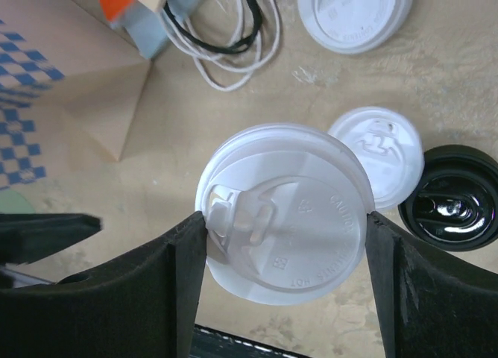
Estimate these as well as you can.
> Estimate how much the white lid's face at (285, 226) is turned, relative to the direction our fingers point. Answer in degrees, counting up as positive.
31
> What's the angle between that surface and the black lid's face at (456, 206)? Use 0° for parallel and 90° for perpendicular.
30 degrees
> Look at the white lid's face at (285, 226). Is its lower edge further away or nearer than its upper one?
further away
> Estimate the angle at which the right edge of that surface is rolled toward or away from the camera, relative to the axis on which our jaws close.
3 degrees away
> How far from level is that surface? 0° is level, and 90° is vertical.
23 degrees
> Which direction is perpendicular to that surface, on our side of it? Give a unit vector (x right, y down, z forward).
[-0.07, 0.33, -0.94]
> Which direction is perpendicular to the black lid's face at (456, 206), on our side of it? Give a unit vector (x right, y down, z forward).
[-0.55, 0.28, -0.78]
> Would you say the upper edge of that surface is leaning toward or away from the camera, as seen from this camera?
toward
